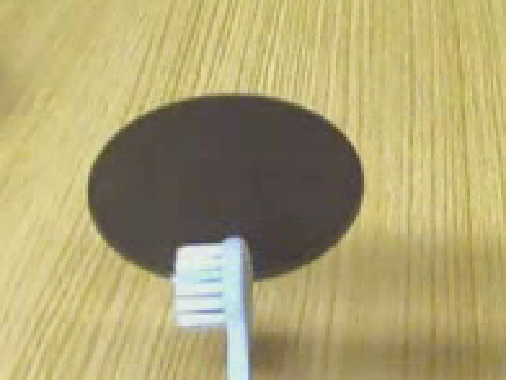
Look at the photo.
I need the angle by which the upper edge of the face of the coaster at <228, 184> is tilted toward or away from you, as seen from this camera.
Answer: Away by 44 deg
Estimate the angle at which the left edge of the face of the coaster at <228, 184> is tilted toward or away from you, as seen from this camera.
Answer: Away by 4 deg
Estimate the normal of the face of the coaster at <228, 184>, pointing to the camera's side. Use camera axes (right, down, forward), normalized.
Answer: [-0.03, -0.69, -0.73]
